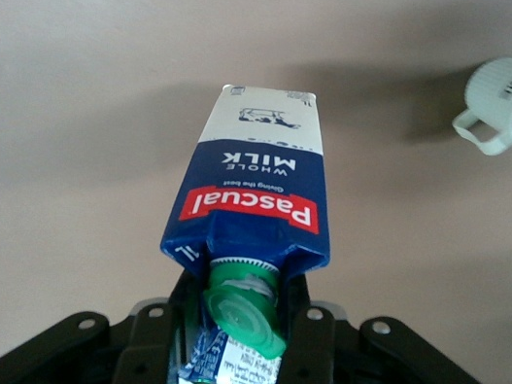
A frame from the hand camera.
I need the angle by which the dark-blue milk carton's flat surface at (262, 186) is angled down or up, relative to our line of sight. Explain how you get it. Normal (right, down, forward): x=0.02, y=-0.77, z=-0.64
Result: up by 51 deg
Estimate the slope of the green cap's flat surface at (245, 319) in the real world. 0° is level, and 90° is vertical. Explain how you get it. Normal (right, down, forward): x=-0.39, y=0.39, z=-0.84
Up: x=0.00, y=0.50, z=-0.87
Result: 23 deg
